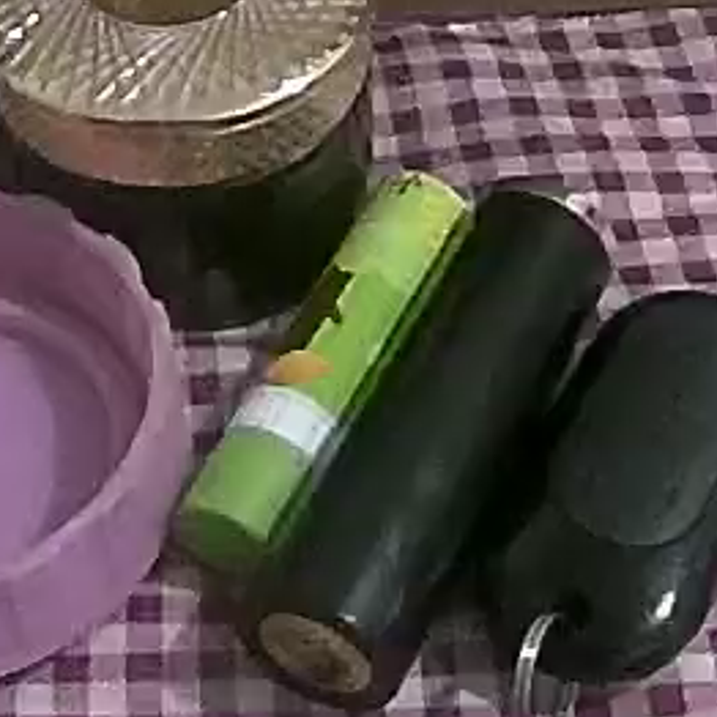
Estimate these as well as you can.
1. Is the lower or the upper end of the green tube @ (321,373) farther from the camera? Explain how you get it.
Ends: upper (438,179); lower (203,566)
Axis, lower to upper (right, down, forward): [0.43, -0.71, 0.55]
Result: upper
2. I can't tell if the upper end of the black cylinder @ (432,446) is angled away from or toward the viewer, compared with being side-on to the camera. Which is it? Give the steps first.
Ends: upper (567,204); lower (294,687)
Axis, lower to upper (right, down, forward): [0.44, -0.72, 0.55]
Result: away
